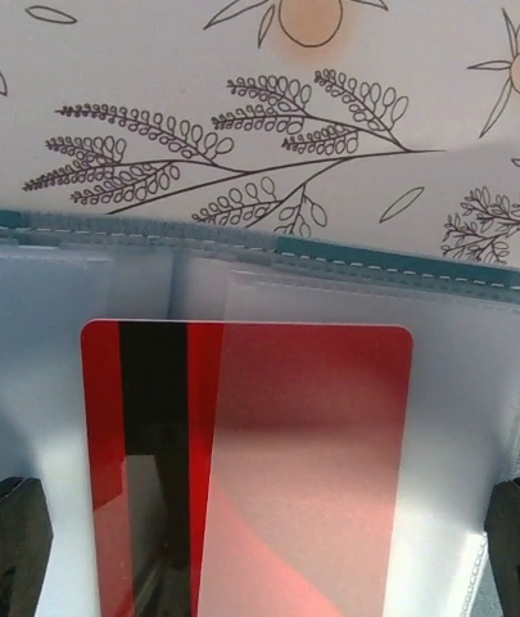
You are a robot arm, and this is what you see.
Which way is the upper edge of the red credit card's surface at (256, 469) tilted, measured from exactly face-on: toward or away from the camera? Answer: toward
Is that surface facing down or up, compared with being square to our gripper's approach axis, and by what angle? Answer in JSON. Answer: {"direction": "up", "degrees": 8}
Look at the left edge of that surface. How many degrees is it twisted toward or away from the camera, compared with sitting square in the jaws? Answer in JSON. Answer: {"direction": "toward", "degrees": 4}
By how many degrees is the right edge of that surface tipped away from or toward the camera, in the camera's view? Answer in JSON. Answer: {"direction": "away", "degrees": 3}
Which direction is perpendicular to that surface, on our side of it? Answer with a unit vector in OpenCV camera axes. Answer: x=0.05, y=0.29, z=-0.95
